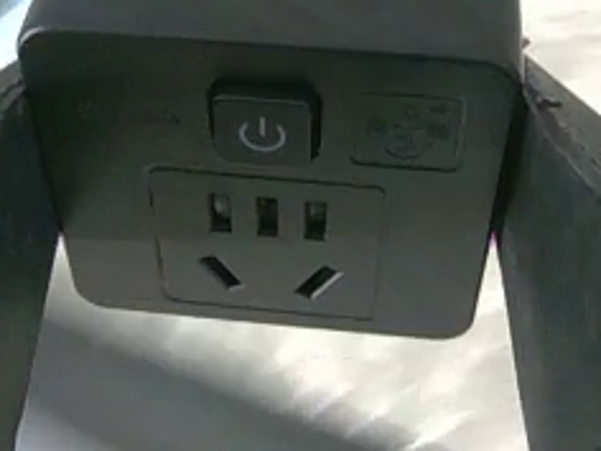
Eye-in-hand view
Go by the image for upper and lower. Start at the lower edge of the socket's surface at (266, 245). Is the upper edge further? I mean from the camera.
no

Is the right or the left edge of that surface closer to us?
right

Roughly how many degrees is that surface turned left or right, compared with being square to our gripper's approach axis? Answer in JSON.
{"direction": "left", "degrees": 6}

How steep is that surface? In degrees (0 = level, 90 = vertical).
25 degrees

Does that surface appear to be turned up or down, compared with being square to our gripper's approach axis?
up

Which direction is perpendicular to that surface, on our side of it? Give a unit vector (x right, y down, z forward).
(-0.12, 0.80, -0.59)

